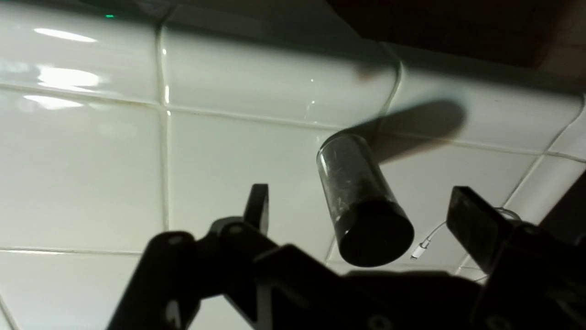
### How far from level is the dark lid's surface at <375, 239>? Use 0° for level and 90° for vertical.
6°

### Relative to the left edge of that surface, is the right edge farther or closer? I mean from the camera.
farther

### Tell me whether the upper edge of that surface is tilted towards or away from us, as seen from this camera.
towards

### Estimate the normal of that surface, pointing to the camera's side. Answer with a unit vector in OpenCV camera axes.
(0.09, 0.50, -0.86)

